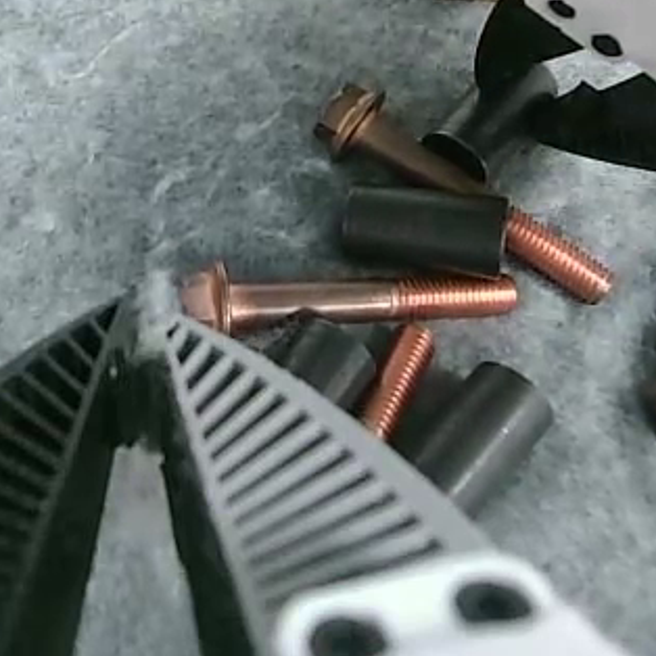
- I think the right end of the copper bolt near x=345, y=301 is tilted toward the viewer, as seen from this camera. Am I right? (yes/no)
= No.
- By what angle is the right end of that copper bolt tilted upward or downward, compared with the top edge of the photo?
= 1 degree up.
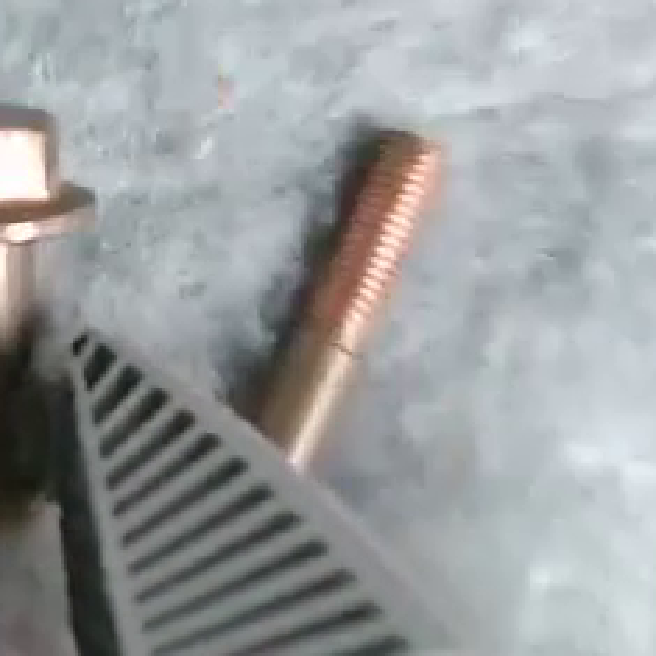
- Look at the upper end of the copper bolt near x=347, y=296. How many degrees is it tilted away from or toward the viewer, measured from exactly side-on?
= 3 degrees away.
